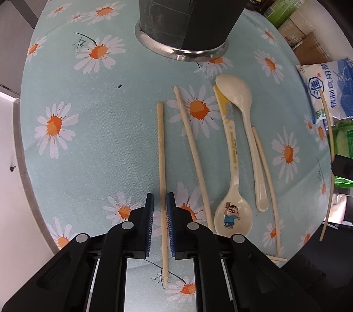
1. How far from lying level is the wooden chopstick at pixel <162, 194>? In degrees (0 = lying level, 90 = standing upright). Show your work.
Ends: lower <165, 284>; upper <160, 101>
Axis, upper to lower (right, down, forward): [0.03, 1.00, -0.03]
Up: [0.15, -0.04, -0.99]
Result: 0 degrees
